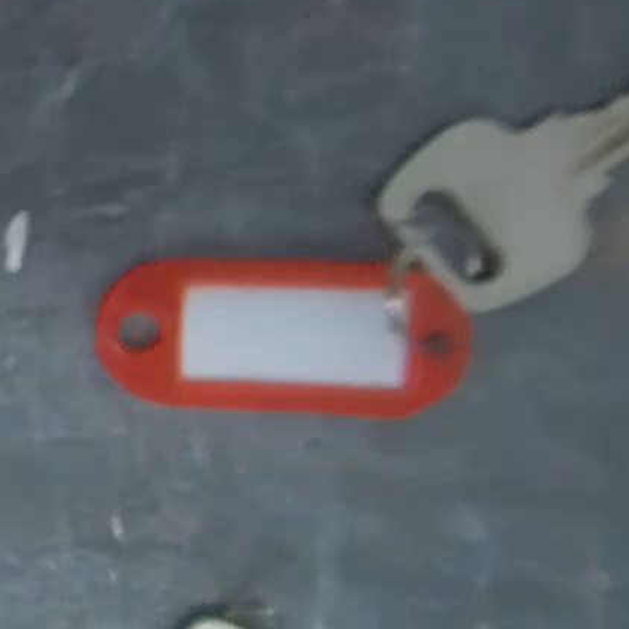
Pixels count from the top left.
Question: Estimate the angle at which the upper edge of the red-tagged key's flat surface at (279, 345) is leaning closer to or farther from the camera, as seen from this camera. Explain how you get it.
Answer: Normal (right, down, forward): x=0.43, y=0.20, z=-0.88
Result: 14° closer

